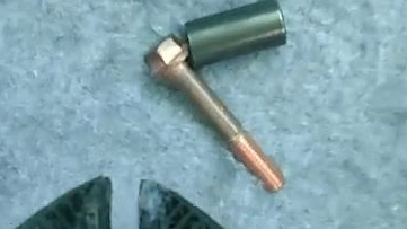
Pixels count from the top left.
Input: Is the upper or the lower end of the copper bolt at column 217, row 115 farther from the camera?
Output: lower
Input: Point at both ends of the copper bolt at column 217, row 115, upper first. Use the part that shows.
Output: column 156, row 45 and column 280, row 188
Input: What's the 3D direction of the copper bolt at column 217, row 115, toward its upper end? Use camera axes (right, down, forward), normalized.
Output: x=-0.62, y=-0.71, z=-0.32
